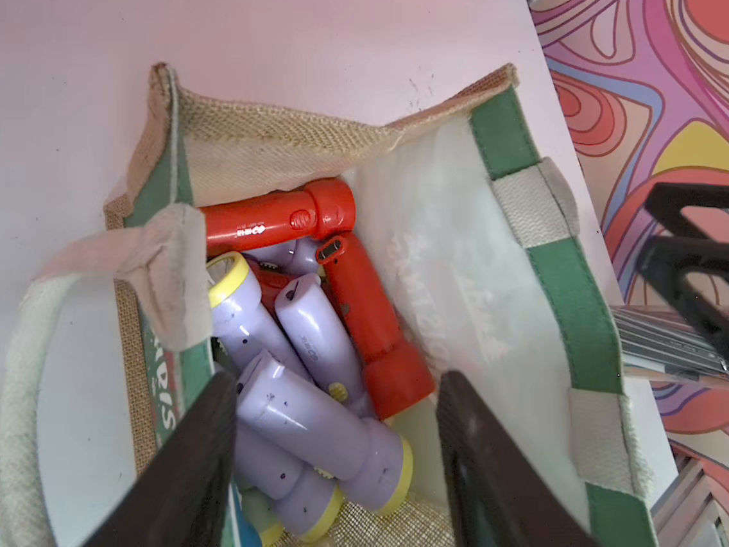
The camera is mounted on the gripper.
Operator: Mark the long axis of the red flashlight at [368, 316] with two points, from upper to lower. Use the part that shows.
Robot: [333, 236] and [408, 408]
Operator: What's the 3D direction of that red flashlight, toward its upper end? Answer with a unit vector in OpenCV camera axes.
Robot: x=-0.43, y=-0.90, z=0.03
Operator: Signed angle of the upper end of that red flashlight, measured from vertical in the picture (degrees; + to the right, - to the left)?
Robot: -23
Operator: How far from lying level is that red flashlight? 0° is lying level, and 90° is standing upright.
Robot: 11 deg
